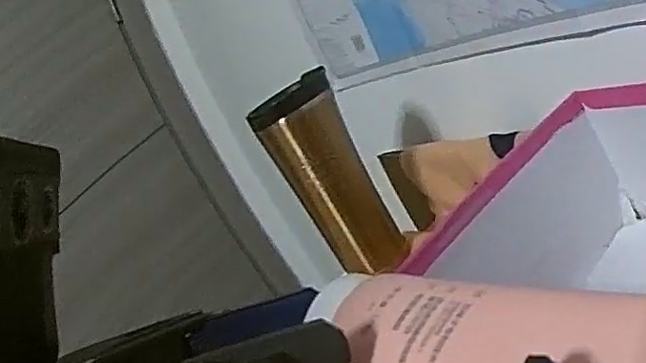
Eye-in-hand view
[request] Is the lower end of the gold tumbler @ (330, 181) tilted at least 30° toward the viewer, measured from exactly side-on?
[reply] no
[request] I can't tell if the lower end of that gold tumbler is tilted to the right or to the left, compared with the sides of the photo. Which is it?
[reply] right
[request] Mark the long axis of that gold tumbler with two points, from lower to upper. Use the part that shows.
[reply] (384, 273) and (283, 87)
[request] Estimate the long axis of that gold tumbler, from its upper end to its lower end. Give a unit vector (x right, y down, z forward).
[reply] [0.49, 0.82, 0.29]
